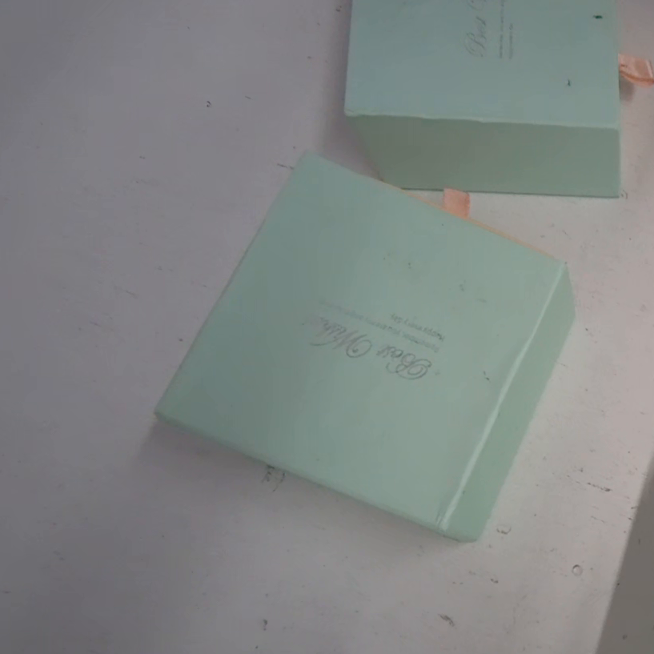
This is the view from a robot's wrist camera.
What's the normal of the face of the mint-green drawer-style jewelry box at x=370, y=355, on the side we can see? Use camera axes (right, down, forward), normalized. x=-0.37, y=-0.33, z=-0.87
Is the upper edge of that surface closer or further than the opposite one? Further.
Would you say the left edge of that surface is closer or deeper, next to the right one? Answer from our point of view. Deeper.
